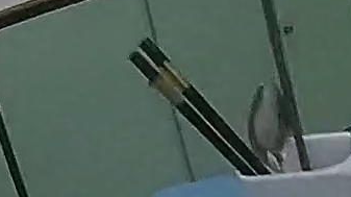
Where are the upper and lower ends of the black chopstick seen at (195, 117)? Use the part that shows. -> (134, 51) and (256, 184)
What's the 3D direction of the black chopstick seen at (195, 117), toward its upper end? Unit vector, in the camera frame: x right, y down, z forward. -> x=-0.66, y=-0.71, z=-0.27
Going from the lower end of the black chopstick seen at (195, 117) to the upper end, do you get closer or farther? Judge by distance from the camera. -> closer
